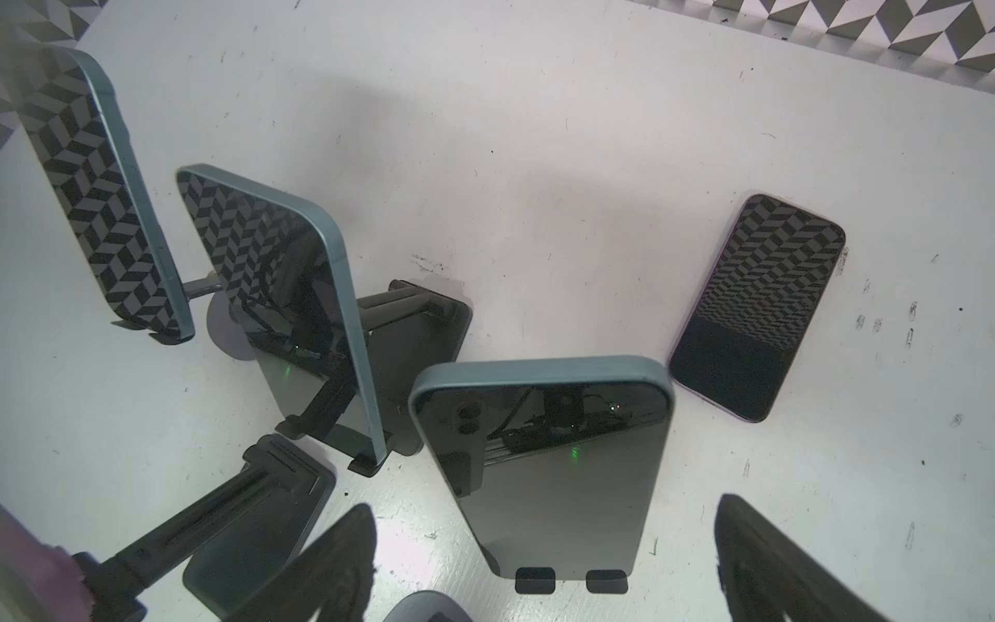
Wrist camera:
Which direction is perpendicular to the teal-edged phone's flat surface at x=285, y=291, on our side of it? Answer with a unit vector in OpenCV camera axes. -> (-0.41, 0.50, -0.76)
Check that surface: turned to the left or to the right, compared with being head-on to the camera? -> To the left.
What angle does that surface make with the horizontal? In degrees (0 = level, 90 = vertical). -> 48°.
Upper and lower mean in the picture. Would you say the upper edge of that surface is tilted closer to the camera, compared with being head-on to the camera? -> Yes.
